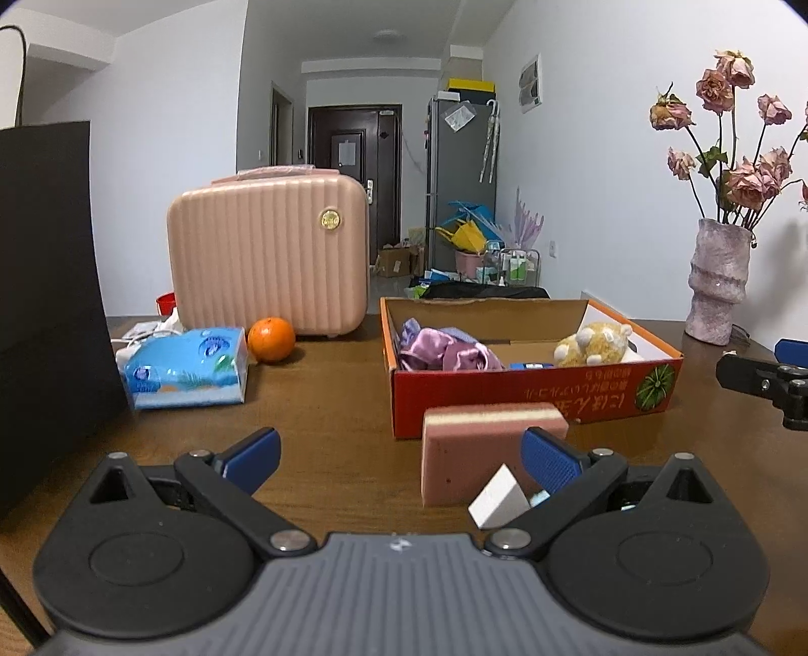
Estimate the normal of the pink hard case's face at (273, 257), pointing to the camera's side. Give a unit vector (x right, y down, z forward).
x=0.07, y=0.34, z=-0.94
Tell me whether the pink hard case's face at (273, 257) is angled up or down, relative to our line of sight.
Down
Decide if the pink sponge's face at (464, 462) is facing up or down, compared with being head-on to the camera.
Down
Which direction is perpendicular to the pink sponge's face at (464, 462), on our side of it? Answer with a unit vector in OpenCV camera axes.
x=0.06, y=0.33, z=-0.94
